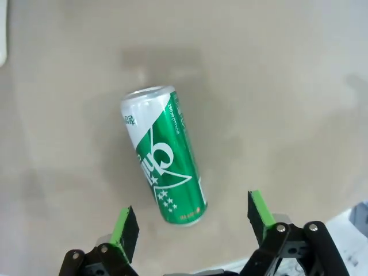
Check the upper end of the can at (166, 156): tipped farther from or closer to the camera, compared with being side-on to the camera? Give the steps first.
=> Ends: upper (144, 88); lower (190, 224)
Axis, lower to upper (right, down, forward): x=-0.27, y=-0.91, z=-0.31
Result: closer
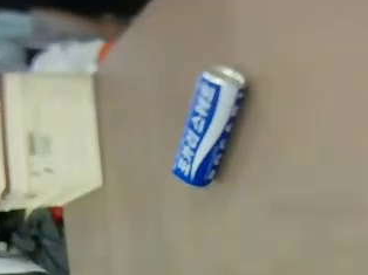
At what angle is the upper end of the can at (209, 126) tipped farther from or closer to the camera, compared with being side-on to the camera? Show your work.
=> Ends: upper (230, 68); lower (188, 184)
Axis, lower to upper (right, down, forward): x=0.29, y=-0.87, z=-0.40
Result: 21° closer
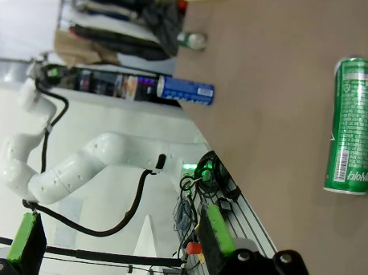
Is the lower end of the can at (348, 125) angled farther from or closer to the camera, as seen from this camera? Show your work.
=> Ends: lower (342, 192); upper (347, 58)
Axis, upper to lower (right, down, forward): x=-0.13, y=0.99, z=-0.08
Result: closer
